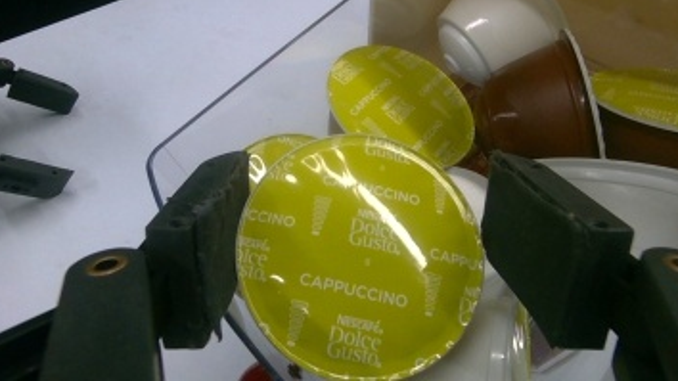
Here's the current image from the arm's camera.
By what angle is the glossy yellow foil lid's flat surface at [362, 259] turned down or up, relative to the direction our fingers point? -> 31° up
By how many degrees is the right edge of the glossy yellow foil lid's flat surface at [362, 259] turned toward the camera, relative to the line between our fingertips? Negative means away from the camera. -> 2
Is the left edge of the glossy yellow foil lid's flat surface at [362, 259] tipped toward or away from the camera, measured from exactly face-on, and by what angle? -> 3° toward
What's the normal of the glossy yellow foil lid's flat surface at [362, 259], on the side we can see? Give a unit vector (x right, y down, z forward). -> x=-0.01, y=-0.14, z=-0.99
